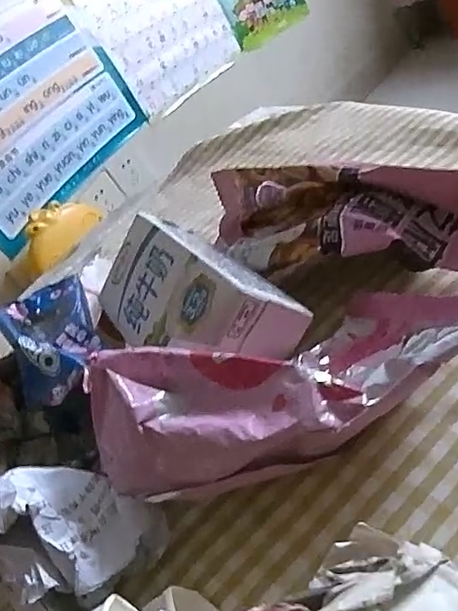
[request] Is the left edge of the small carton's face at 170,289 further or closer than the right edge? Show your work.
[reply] Normal (right, down, forward): x=-0.75, y=-0.26, z=-0.60
Result: Further.
